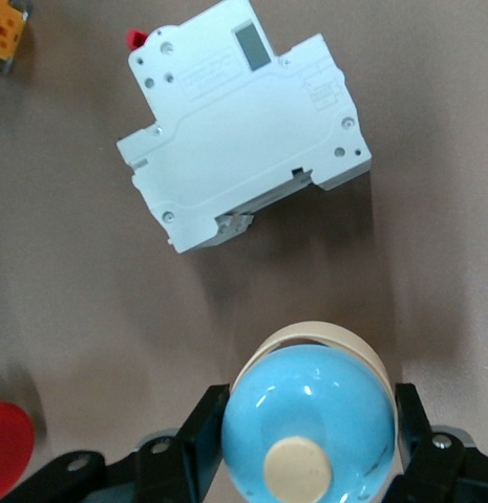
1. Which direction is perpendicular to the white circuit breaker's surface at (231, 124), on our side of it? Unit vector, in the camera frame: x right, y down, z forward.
[-0.29, 0.08, -0.95]
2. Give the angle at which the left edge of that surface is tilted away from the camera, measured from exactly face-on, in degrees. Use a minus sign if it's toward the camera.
18
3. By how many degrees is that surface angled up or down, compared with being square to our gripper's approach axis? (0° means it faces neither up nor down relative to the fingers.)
2 deg up.
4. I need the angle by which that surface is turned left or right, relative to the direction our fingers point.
4 deg left.
